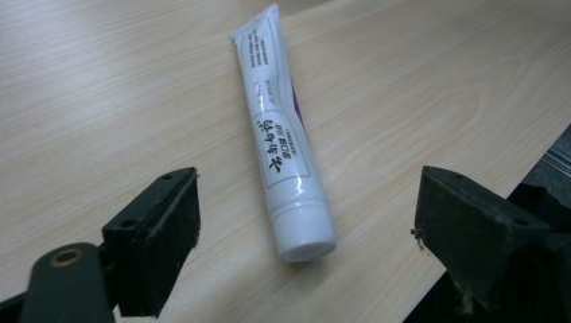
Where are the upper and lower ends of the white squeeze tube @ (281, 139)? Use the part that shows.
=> (250, 10) and (311, 260)
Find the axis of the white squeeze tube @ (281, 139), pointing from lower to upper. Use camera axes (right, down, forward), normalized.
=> (-0.19, -0.80, 0.57)
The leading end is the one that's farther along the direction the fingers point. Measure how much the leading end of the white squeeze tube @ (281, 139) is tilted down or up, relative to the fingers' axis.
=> 37° up
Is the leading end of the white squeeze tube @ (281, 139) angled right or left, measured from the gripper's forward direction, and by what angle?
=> 14° left
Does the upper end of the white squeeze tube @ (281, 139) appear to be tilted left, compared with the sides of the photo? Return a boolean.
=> True
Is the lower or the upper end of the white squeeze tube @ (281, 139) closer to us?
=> The lower end
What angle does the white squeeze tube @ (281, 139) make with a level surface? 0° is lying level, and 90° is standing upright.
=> 1°
